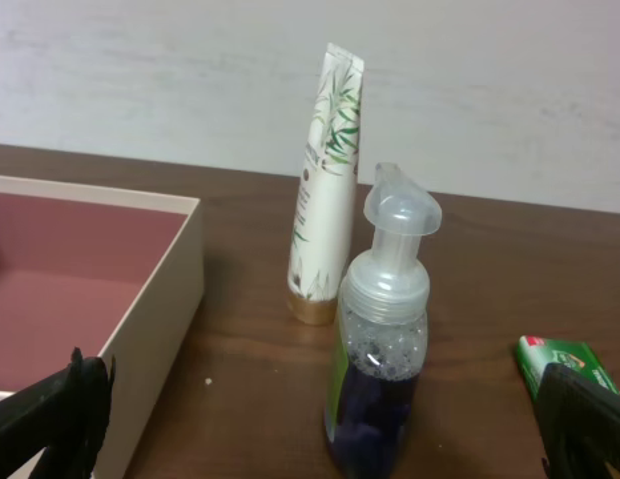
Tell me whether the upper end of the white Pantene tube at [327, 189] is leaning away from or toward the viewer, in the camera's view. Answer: Toward
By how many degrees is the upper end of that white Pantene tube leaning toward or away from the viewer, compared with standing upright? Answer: 3° away
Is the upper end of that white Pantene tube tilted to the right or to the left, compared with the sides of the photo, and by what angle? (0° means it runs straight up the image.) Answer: 8° right
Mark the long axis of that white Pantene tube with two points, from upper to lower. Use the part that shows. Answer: [348, 46] and [308, 323]
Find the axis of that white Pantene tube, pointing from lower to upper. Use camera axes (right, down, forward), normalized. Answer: x=0.11, y=-0.87, z=-0.47
